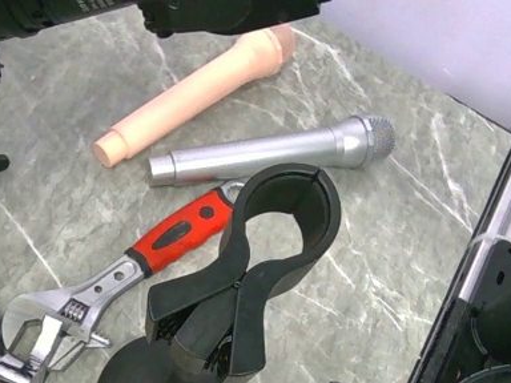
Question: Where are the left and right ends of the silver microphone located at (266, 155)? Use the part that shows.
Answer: (148, 172) and (394, 137)

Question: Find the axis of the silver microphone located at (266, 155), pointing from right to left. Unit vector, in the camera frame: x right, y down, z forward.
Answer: (-0.92, 0.13, -0.36)

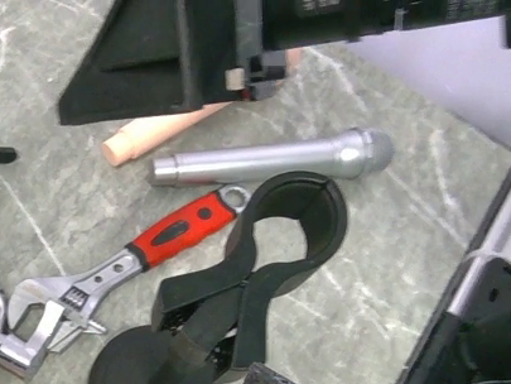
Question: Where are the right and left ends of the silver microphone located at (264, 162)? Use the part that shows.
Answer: (394, 150) and (148, 174)

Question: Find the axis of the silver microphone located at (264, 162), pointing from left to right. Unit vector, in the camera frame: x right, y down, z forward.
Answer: (0.92, -0.08, 0.38)

